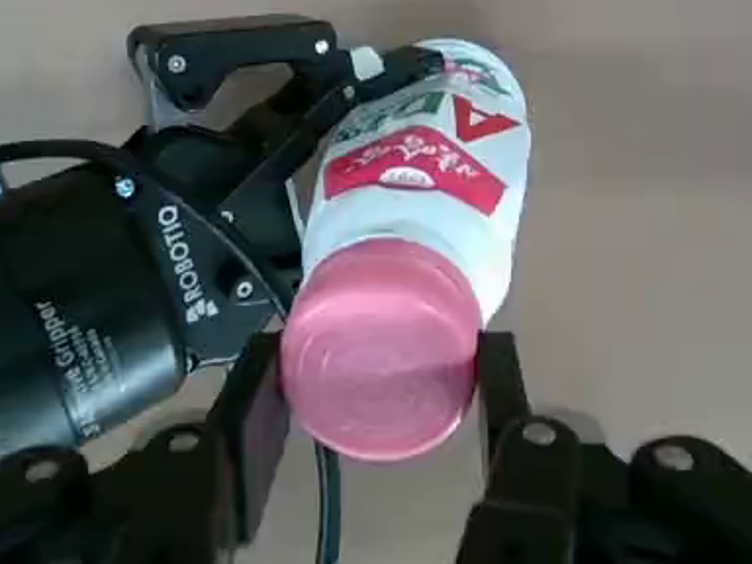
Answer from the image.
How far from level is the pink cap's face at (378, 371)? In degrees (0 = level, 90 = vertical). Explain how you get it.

Normal (right, down, forward): [-0.08, 0.32, -0.94]
Up: [-0.16, 0.44, -0.88]
Result: 9°

